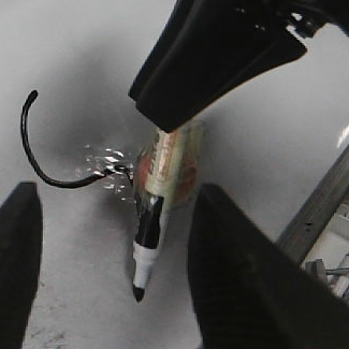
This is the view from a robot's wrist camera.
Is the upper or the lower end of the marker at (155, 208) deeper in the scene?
Lower
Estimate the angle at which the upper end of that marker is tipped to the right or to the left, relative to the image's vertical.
Right by 13°
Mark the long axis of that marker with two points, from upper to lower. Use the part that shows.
(174, 124) and (134, 300)
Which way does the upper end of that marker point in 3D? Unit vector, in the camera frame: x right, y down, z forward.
[0.22, -0.88, -0.42]
